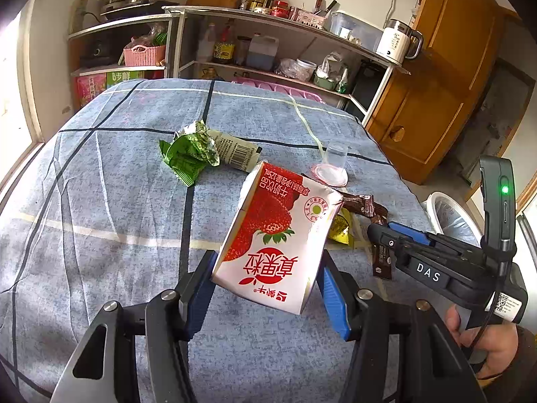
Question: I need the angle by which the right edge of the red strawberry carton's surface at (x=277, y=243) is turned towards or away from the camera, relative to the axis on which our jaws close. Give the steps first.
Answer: Normal (right, down, forward): (0.02, -0.33, -0.94)
Line between the fingertips: (1.00, 0.01, 0.02)
Result: 0°.

